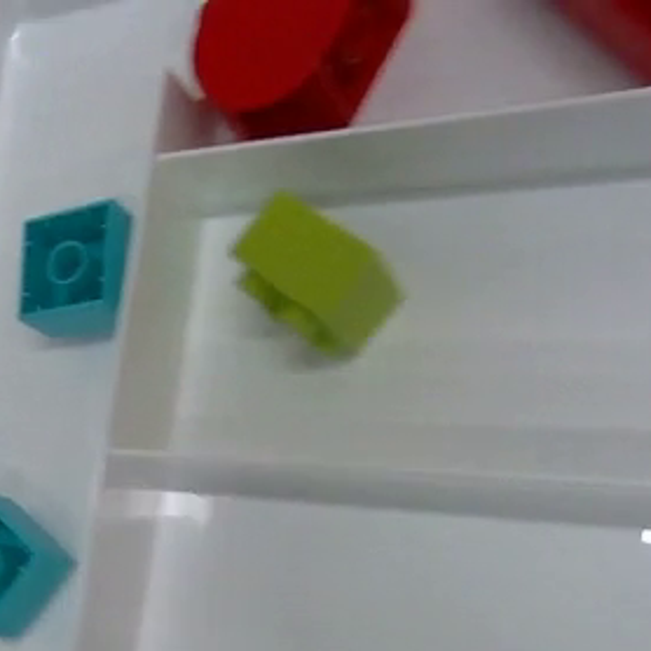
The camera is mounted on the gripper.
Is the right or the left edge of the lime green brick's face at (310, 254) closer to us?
the right edge
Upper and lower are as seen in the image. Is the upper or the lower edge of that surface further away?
the upper edge
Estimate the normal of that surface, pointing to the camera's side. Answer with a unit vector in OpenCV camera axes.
[-0.30, -0.30, -0.91]
